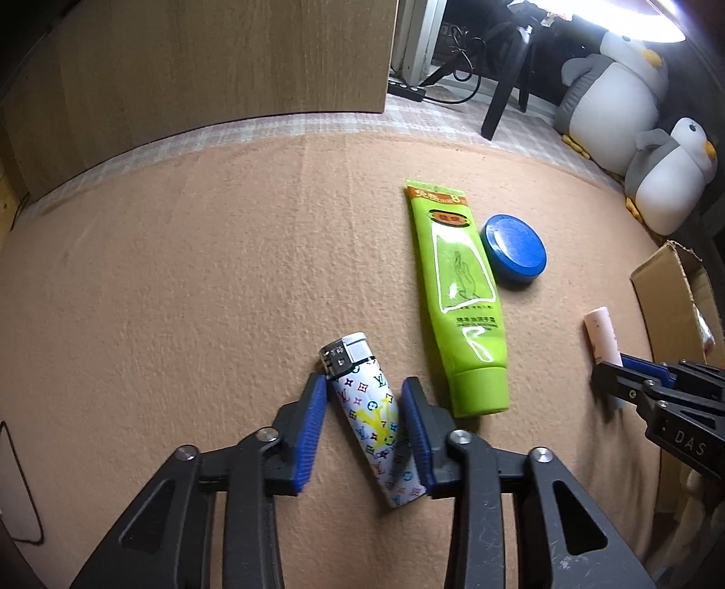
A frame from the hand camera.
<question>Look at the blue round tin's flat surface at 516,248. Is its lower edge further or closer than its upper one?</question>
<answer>closer</answer>
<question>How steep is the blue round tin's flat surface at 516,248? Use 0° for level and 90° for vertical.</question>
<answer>2 deg</answer>
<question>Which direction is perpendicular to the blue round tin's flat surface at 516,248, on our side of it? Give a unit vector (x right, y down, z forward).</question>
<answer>x=0.06, y=-0.42, z=-0.90</answer>
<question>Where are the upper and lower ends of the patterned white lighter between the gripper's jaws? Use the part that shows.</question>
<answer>342,337 and 407,503</answer>
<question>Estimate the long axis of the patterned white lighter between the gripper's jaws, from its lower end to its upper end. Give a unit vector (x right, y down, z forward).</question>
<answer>x=-0.35, y=-0.89, z=0.30</answer>
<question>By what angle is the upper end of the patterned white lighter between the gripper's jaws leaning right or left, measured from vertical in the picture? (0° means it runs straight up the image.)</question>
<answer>22 deg left</answer>
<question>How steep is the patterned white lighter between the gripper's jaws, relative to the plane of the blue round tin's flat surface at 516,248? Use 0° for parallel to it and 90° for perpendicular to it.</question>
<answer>5 deg</answer>
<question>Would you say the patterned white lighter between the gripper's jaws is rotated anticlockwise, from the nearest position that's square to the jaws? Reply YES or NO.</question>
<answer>YES</answer>
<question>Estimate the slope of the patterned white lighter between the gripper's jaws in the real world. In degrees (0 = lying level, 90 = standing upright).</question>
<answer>6 deg</answer>
